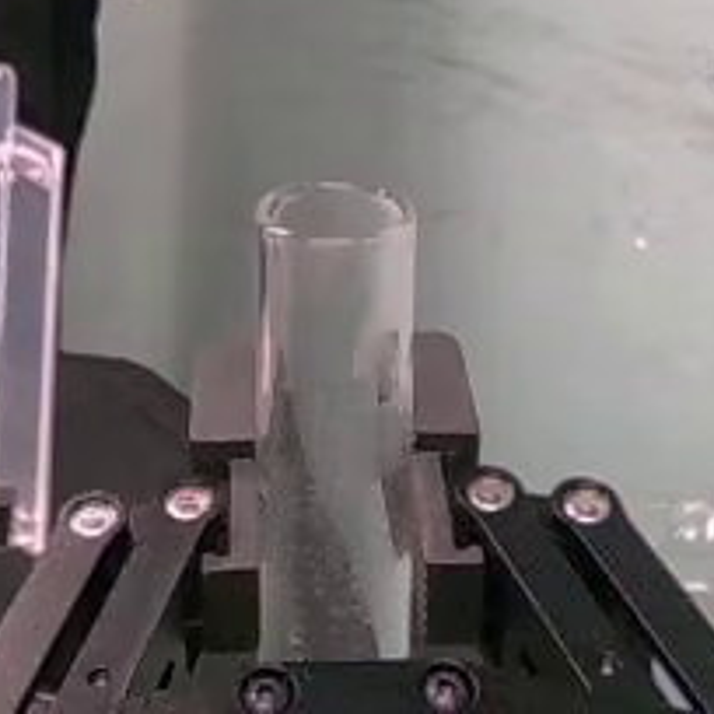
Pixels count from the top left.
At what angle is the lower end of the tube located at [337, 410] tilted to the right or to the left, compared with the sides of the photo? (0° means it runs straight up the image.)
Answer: Left by 1°
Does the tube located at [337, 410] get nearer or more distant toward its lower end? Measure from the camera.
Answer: More distant
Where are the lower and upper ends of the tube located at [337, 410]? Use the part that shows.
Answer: [332, 662] and [342, 183]
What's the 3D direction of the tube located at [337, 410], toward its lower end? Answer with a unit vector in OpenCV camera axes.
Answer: x=-0.03, y=0.94, z=0.33
